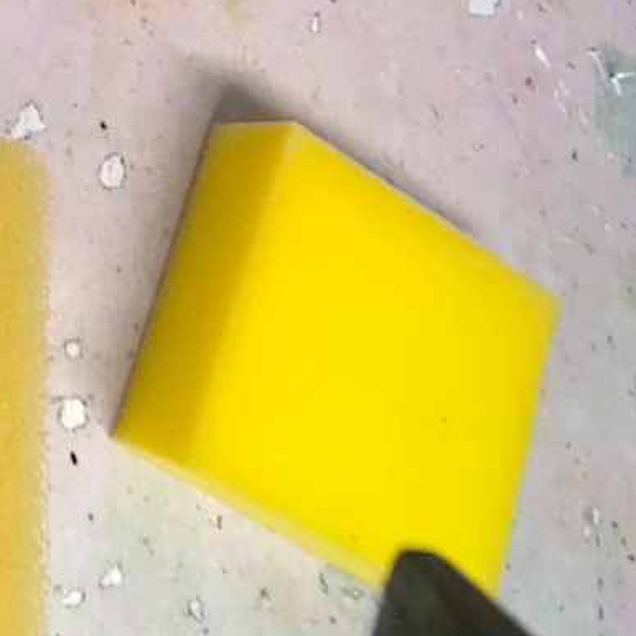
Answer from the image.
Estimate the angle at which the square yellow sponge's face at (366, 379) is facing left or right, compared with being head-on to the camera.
Right by 46 degrees.
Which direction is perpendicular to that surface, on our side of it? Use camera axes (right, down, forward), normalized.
[0.69, 0.08, -0.72]
